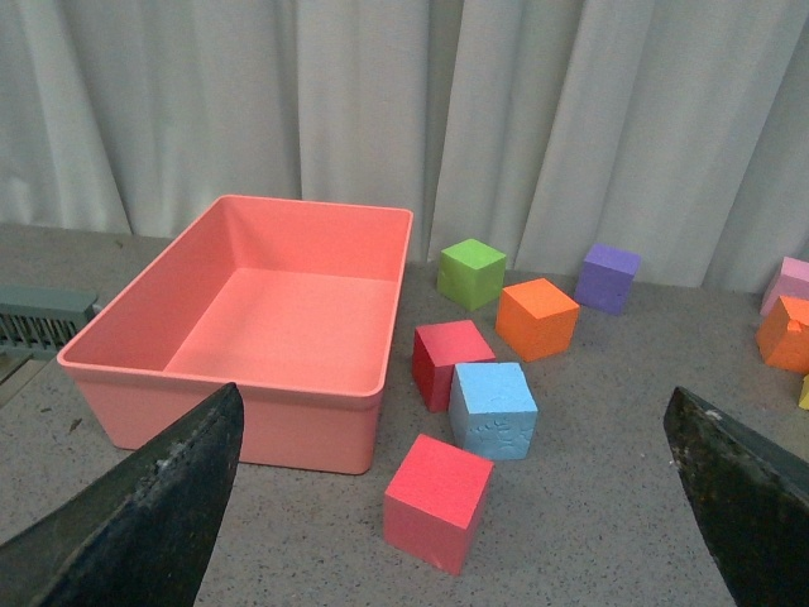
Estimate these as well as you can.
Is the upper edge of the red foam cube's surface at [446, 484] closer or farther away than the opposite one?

farther away

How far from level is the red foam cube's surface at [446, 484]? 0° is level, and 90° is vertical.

1 deg

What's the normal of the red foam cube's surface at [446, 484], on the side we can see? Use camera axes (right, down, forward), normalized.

[0.04, -0.84, -0.54]

